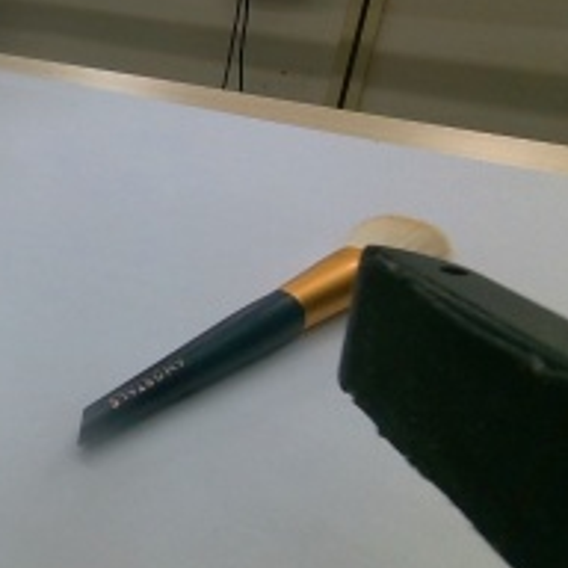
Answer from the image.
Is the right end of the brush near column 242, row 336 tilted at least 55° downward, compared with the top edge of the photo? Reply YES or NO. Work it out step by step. Ends: right column 425, row 216; left column 79, row 441
Result: NO
